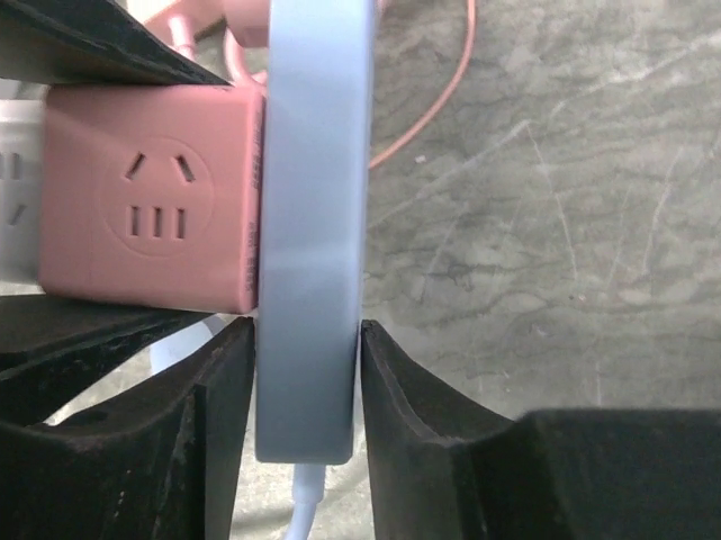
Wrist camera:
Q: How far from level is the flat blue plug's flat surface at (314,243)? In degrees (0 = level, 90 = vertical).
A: 23 deg
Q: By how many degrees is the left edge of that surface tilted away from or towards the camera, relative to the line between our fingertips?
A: 1 deg away
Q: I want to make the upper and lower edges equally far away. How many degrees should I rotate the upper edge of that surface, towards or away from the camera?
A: turn it 2 deg away from the camera
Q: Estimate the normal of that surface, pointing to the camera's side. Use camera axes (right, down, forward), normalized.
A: (0.04, 0.09, -0.99)
